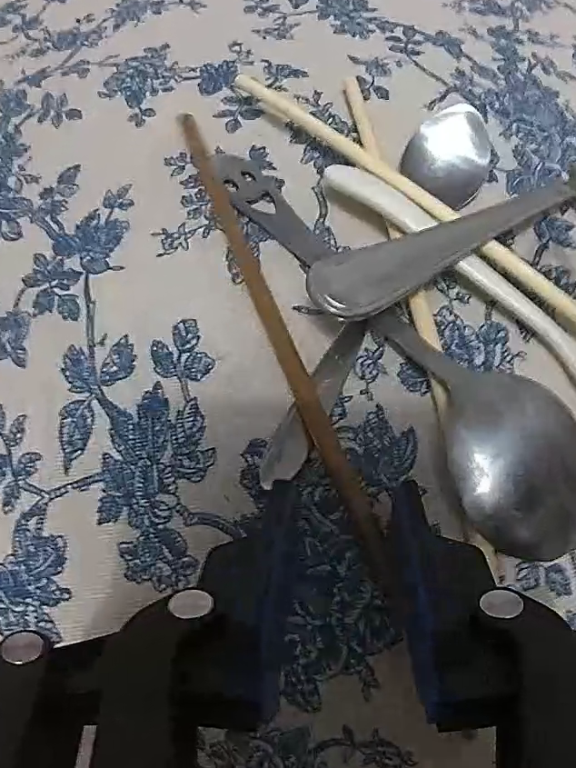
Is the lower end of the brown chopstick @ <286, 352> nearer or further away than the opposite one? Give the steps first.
Ends: lower <397, 588>; upper <182, 114>
Axis, upper to lower (right, down, forward): x=0.38, y=0.85, z=-0.38
Result: nearer
